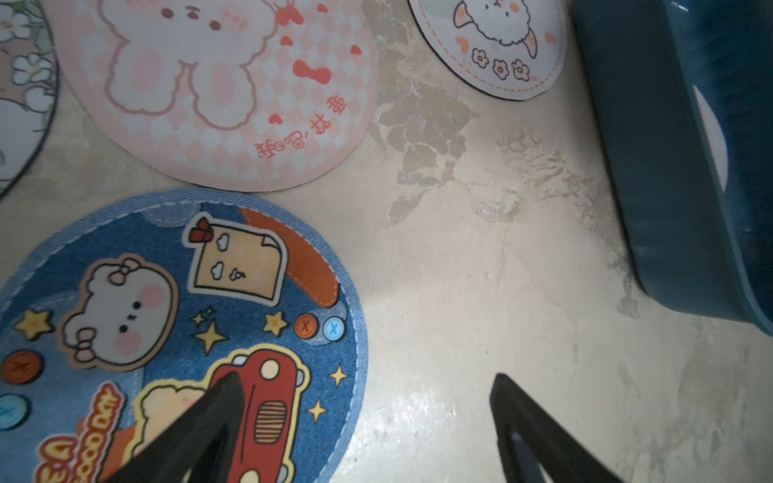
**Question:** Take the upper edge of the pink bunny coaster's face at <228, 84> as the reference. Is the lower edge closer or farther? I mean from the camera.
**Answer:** closer

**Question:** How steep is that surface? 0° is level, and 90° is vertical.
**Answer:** 0°

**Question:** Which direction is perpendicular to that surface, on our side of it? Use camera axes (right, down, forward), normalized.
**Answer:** [0.36, -0.10, -0.93]

